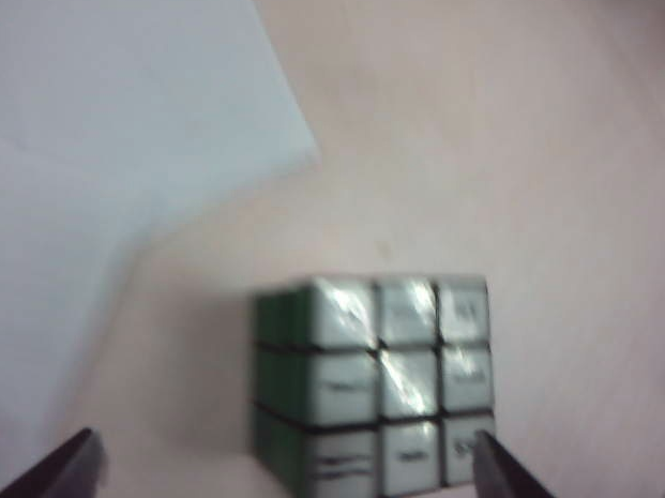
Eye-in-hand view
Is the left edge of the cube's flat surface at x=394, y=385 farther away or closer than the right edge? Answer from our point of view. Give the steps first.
Normal (right, down, forward): (0.39, -0.16, -0.91)
Result: Closer
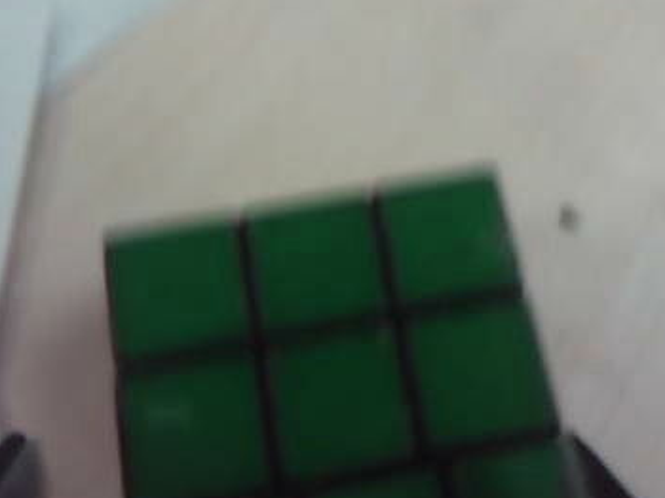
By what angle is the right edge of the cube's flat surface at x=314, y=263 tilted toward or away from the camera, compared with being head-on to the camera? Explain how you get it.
Normal (right, down, forward): (0.03, -0.19, -0.98)
Result: 0 degrees
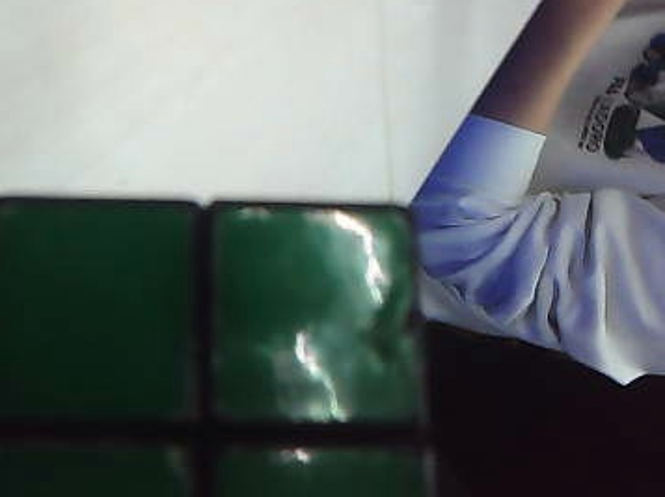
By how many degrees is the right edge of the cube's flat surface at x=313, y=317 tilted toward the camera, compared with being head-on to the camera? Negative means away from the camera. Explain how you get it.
Normal (right, down, forward): (0.25, -0.02, -0.97)
Result: -13
